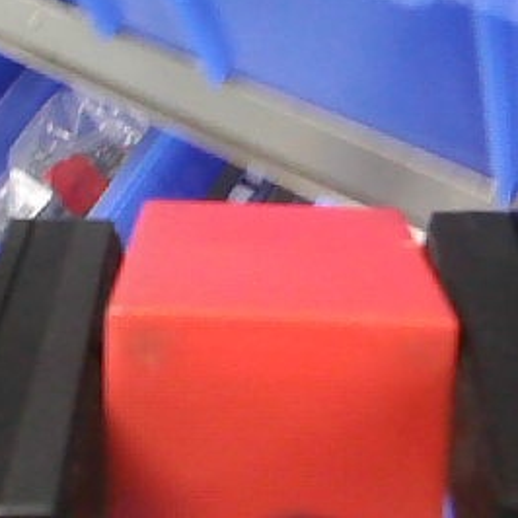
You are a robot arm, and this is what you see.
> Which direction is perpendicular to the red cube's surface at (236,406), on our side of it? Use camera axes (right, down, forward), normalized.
[0.10, 0.49, -0.87]
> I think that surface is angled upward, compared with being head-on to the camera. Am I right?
No
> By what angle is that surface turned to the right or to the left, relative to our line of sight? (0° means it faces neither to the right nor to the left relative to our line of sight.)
Right by 6°
